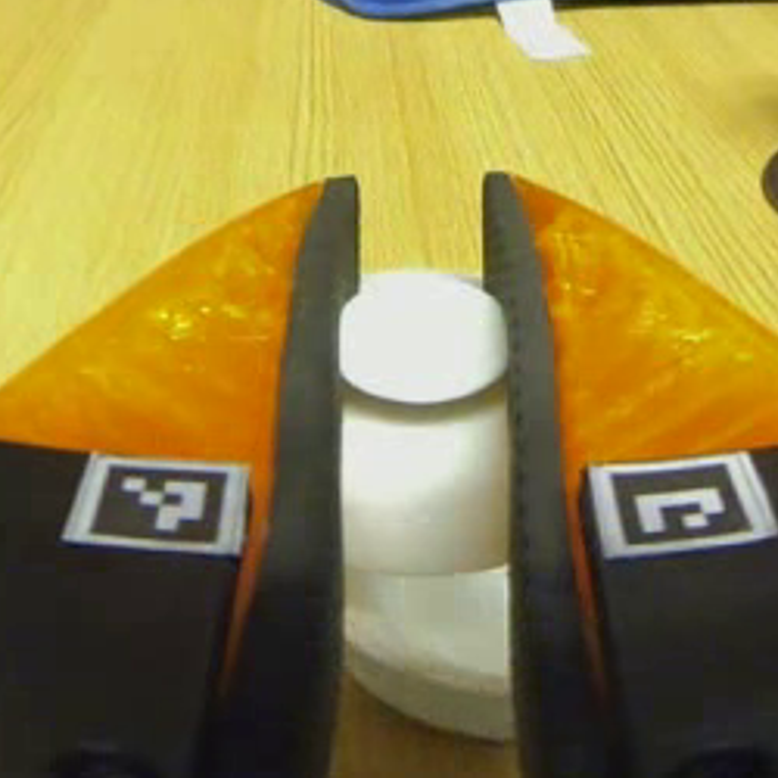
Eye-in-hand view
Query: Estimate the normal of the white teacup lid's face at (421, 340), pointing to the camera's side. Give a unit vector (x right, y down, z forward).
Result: x=0.01, y=-0.60, z=-0.80
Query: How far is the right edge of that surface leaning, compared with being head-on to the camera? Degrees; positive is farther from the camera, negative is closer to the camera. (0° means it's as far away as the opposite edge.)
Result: 2
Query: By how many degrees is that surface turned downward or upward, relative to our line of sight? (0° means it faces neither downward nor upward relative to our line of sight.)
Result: Up by 40 degrees
